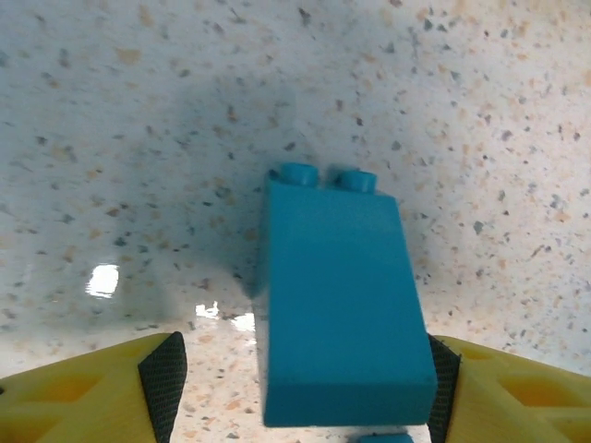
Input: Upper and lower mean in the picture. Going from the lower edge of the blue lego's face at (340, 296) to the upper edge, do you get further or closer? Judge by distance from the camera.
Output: Further.
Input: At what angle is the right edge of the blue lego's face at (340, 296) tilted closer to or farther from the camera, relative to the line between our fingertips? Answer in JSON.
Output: {"direction": "farther", "degrees": 12}
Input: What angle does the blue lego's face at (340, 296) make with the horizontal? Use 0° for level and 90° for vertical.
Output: 43°.
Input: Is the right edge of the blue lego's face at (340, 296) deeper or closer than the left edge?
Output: Deeper.
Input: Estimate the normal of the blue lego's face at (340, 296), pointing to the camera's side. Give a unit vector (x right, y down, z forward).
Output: [0.19, -0.46, -0.87]
